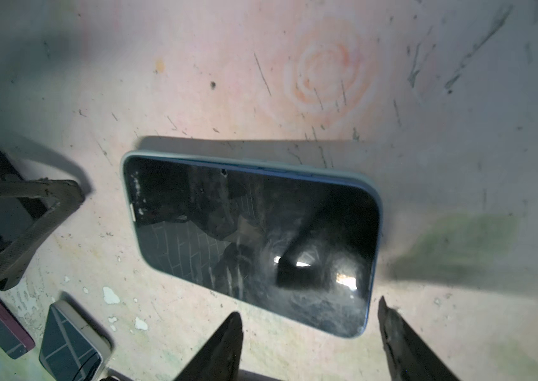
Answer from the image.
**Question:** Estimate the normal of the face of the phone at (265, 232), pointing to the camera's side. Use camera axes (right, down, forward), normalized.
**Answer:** [-0.47, 0.26, -0.85]

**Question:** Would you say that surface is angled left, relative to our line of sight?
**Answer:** Yes

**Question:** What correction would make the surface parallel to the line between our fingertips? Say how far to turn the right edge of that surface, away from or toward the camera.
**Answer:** Turn it away from the camera by 18°

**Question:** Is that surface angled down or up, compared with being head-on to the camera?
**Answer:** Down

